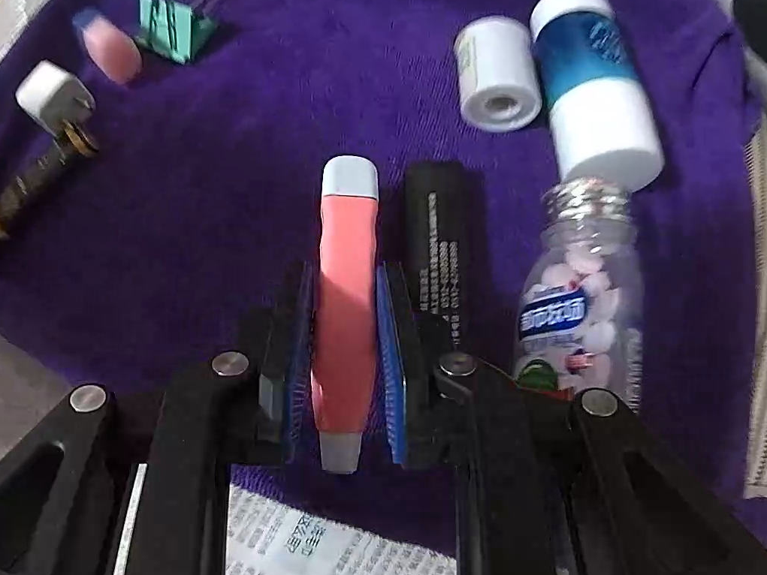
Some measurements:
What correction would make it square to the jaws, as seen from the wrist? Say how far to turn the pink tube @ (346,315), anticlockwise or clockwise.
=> Turn it anticlockwise by 3 deg
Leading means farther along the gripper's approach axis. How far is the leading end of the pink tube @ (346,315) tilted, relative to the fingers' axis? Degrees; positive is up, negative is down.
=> 49
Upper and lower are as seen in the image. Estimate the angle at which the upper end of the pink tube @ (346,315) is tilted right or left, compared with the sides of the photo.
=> Right by 2 deg
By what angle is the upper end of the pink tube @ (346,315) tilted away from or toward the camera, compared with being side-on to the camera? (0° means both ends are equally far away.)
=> Away by 8 deg
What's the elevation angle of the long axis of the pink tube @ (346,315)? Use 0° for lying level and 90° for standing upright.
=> 3 deg
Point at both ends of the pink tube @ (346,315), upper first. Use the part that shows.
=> (352,156) and (339,472)
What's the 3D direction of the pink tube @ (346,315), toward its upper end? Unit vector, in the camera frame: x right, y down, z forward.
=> [0.01, -0.98, 0.19]
